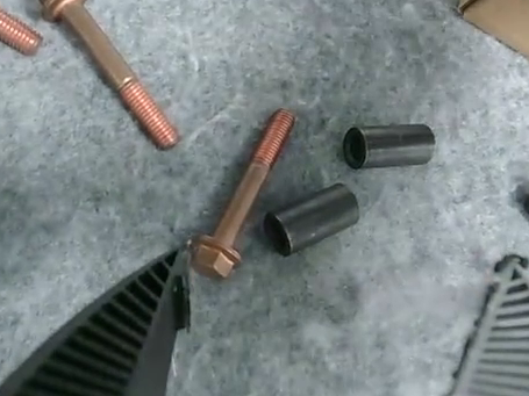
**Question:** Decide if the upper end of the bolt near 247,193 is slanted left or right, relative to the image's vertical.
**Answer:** right

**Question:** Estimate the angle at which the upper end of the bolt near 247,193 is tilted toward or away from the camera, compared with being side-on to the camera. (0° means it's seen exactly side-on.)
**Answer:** away from the camera by 27 degrees

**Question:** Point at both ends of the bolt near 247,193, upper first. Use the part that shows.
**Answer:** 288,111 and 205,275

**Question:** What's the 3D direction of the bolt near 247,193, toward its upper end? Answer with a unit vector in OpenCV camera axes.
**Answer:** (0.39, -0.80, 0.45)

